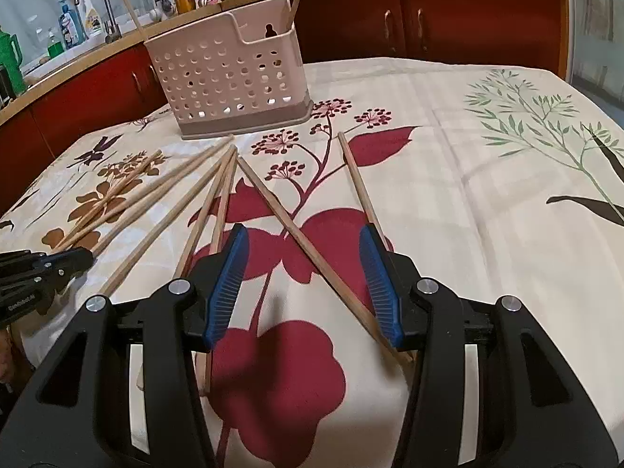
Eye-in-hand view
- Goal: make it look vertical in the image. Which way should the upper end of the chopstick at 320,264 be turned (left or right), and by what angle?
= turn it 39 degrees right
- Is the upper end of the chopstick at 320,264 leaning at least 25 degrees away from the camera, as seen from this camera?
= yep
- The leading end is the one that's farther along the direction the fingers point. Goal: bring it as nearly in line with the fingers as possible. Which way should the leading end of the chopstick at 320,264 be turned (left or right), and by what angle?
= turn it 29 degrees right
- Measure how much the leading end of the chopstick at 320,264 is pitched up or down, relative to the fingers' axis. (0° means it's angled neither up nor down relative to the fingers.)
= 14 degrees up
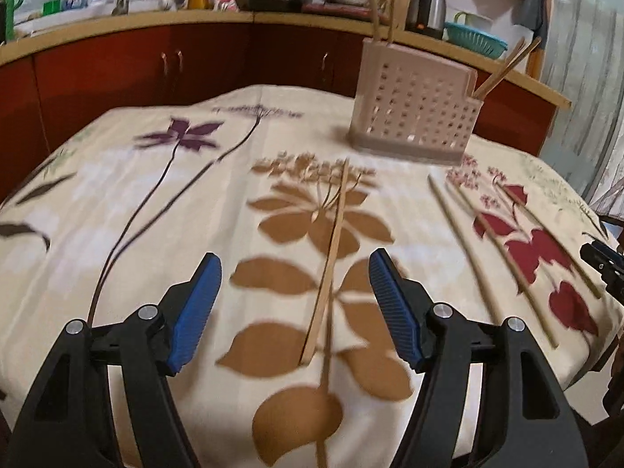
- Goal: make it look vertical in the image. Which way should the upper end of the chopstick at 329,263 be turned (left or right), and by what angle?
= turn it 12 degrees left
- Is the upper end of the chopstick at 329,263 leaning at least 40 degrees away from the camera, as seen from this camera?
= yep
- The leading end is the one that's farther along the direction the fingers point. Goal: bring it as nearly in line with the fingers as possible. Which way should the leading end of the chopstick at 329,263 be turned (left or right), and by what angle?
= turn it 15 degrees left
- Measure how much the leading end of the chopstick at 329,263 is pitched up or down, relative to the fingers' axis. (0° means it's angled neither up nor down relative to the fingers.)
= 18 degrees up
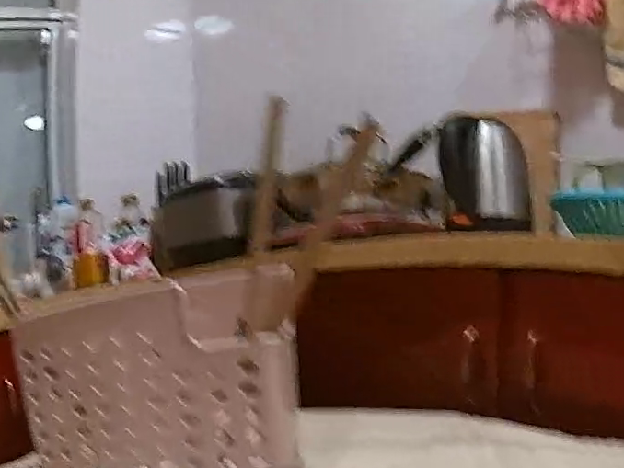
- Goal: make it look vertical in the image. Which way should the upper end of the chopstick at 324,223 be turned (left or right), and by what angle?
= turn it 24 degrees left
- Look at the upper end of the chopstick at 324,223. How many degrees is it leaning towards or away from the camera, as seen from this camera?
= 4 degrees towards the camera
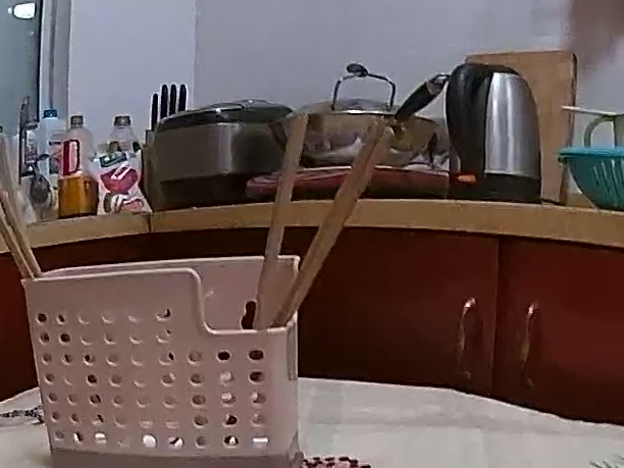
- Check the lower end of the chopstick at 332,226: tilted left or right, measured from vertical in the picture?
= left
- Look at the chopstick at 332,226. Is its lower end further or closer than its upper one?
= further
